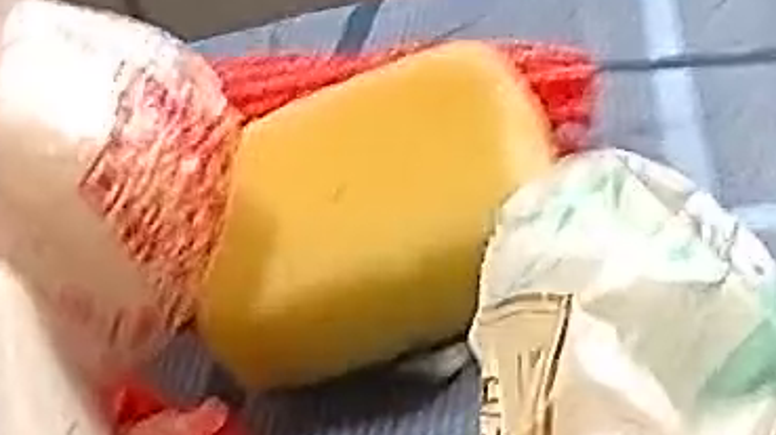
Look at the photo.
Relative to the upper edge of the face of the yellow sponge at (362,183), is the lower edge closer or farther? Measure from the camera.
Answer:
closer
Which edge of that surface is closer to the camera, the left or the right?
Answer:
right
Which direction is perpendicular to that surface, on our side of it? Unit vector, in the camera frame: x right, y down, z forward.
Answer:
(-0.41, -0.51, -0.76)
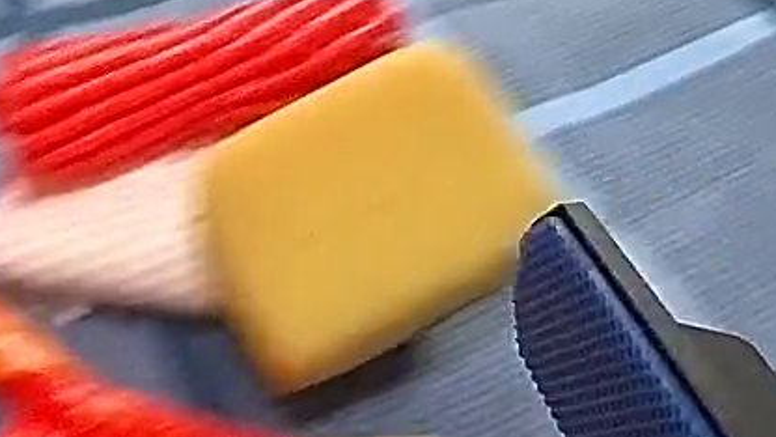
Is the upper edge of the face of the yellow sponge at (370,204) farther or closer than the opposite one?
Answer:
farther
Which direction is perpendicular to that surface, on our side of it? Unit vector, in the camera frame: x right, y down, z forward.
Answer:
(0.12, -0.23, -0.97)
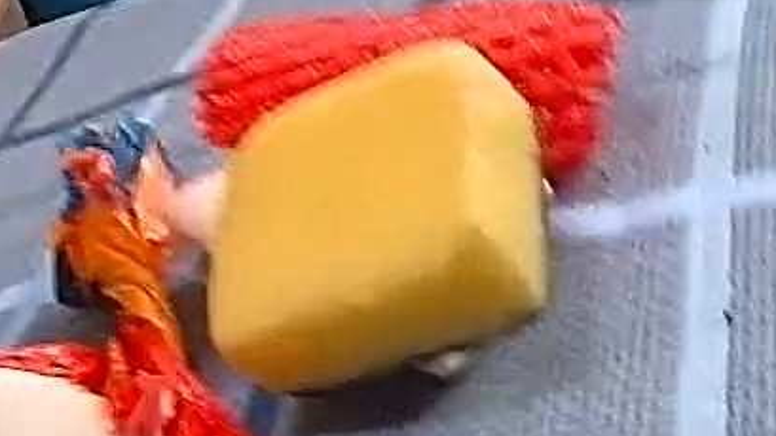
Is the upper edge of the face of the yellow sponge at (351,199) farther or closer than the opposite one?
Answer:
farther
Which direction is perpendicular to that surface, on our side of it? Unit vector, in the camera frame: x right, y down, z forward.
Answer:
(-0.58, -0.36, -0.73)
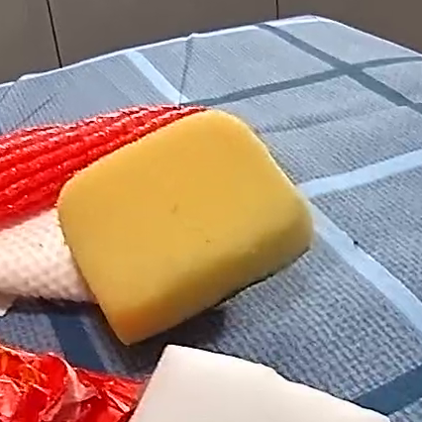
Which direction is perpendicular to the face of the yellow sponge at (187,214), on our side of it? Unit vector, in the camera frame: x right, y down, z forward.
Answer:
(0.02, -0.42, -0.91)
